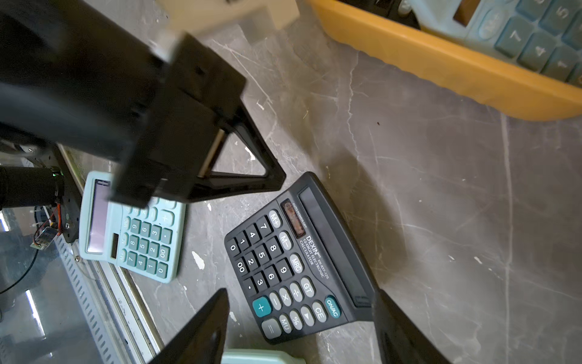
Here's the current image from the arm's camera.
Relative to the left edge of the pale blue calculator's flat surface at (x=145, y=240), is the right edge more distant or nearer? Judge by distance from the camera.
nearer
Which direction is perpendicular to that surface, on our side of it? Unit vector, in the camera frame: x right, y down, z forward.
(-0.25, 0.00, -0.97)
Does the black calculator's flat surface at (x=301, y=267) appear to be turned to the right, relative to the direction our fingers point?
no
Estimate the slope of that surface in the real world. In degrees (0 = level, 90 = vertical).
11°
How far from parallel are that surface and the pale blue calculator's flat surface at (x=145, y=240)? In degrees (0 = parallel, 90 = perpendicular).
18°
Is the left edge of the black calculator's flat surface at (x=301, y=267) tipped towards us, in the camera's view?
no
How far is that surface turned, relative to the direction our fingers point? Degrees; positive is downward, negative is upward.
-22
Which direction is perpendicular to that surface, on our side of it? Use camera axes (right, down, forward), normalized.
(-0.53, 0.07, -0.84)
